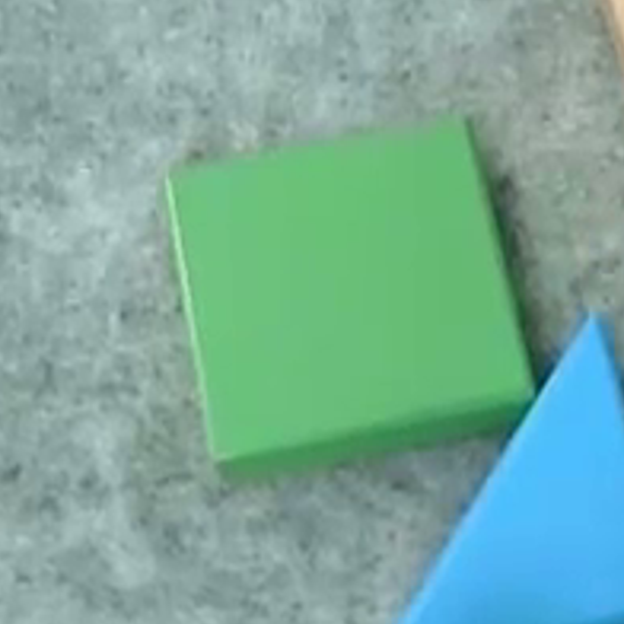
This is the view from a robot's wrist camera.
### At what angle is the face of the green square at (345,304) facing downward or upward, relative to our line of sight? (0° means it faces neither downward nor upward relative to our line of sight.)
up by 22 deg

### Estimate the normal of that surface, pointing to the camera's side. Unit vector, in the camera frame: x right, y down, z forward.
[-0.09, -0.37, -0.92]

